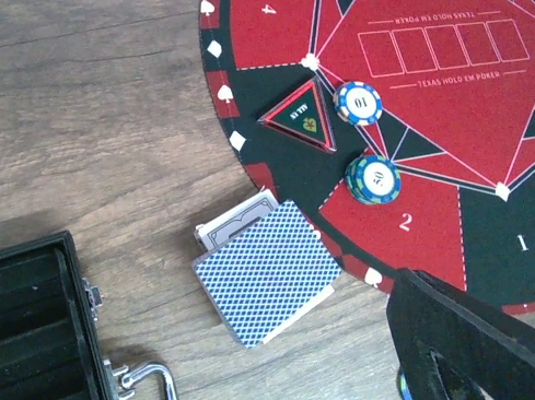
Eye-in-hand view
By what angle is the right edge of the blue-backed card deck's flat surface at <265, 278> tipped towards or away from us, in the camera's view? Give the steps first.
Normal (right, down, forward): (0.31, -0.15, -0.94)
Result: 18° away
